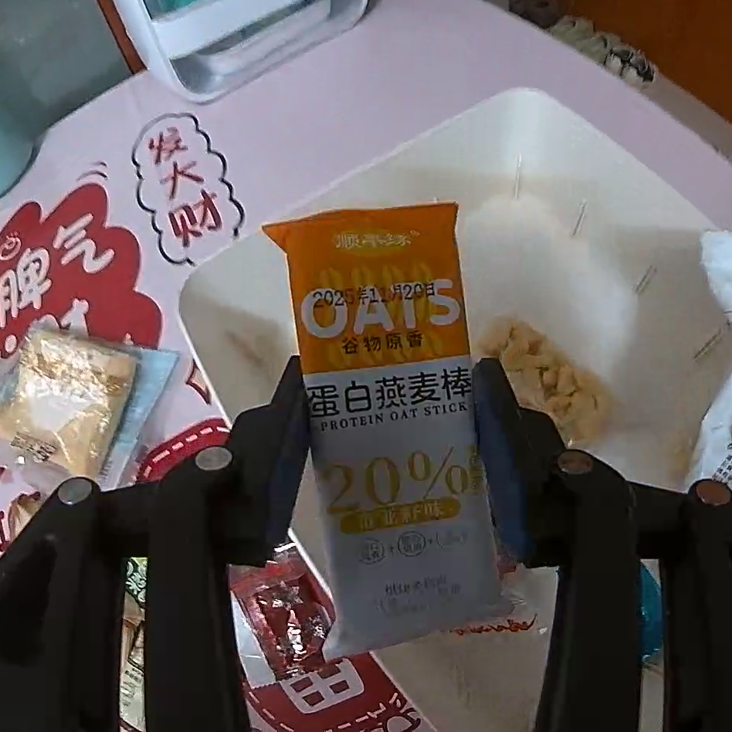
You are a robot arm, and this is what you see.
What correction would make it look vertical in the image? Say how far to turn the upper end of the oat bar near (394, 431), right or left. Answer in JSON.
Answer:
{"turn": "right", "degrees": 6}
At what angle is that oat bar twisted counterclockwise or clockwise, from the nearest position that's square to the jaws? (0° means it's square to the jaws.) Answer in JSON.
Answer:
{"direction": "counterclockwise", "degrees": 7}
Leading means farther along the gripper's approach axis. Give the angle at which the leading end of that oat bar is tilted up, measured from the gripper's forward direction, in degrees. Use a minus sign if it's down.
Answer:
60
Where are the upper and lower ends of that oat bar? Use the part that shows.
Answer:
(371, 206) and (419, 652)
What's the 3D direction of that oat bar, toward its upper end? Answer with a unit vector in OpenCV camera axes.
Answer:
(-0.10, -1.00, 0.03)
